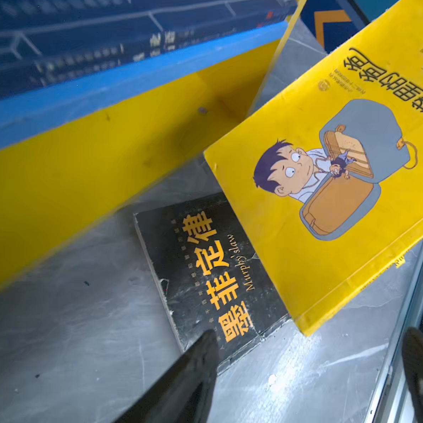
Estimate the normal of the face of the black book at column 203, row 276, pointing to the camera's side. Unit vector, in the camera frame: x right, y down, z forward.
[0.27, -0.33, -0.91]
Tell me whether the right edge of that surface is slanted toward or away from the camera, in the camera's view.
Away from the camera
